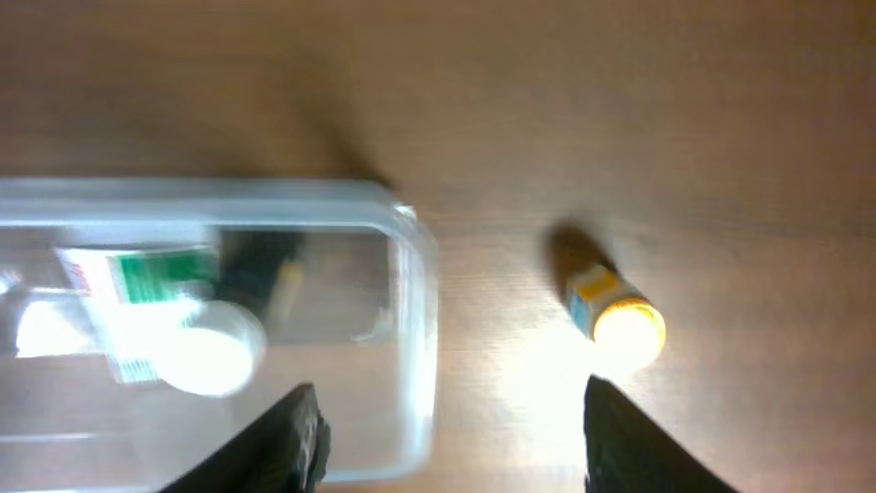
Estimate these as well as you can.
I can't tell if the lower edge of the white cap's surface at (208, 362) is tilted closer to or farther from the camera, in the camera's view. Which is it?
farther from the camera

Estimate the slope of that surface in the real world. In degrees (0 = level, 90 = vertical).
6 deg

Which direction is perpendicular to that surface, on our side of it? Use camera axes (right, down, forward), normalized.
[0.02, 0.30, -0.95]

